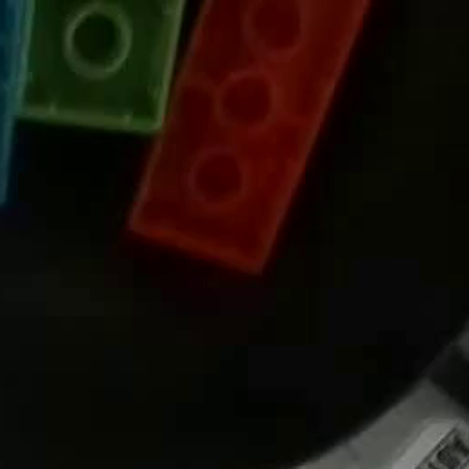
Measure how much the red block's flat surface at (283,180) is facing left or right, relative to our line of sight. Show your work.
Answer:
Normal (right, down, forward): [-0.04, 0.21, -0.98]
Result: 1 degree left
